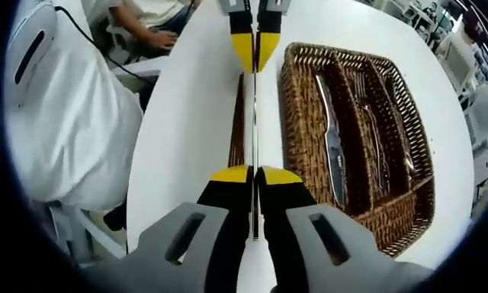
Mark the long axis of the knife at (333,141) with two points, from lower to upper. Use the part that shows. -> (337,208) and (320,74)
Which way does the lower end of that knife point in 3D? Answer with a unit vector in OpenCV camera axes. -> (-0.07, 0.96, -0.26)
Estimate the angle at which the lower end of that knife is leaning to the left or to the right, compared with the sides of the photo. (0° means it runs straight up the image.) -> to the right by 7 degrees
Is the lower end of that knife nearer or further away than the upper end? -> nearer
